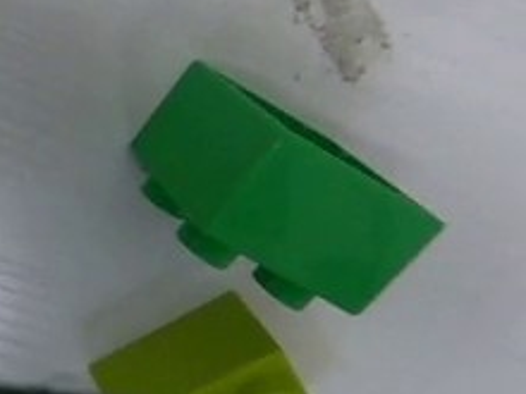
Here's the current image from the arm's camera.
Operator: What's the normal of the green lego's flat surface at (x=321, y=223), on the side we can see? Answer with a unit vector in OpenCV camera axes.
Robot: x=0.41, y=0.41, z=-0.81
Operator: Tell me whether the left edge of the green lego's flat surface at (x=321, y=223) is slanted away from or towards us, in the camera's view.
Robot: Towards.
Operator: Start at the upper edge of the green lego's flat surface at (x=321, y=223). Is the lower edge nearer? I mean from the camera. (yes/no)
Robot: No.
